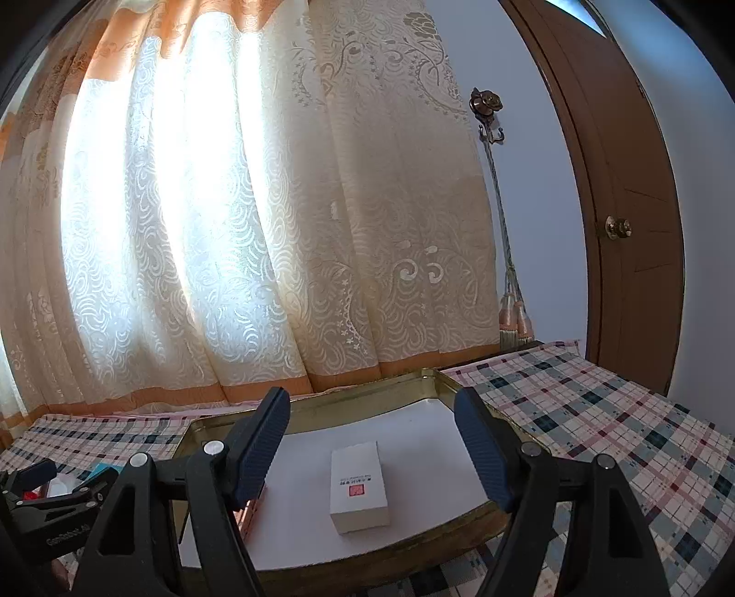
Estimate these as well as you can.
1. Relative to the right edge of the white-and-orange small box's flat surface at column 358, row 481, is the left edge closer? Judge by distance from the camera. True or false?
false
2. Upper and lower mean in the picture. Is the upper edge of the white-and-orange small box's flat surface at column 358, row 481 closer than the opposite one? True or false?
false
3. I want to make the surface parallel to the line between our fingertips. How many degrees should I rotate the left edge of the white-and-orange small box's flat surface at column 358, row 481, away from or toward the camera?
turn it toward the camera by 10°
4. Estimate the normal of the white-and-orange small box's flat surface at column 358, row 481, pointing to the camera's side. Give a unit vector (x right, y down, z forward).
x=-0.17, y=-0.97, z=-0.16
